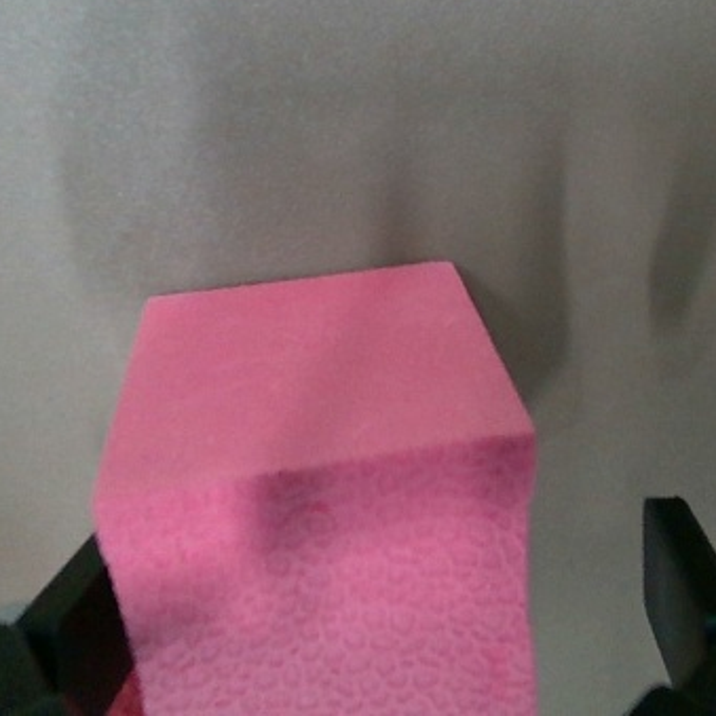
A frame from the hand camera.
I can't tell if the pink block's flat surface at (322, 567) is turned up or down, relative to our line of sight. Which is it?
Down.
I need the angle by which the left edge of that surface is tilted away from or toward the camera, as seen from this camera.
4 degrees toward the camera.
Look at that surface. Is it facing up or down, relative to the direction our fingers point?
Down.
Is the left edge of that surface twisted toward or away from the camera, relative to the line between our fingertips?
Toward the camera.
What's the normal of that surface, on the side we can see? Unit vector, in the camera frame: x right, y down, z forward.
x=0.07, y=0.49, z=-0.87
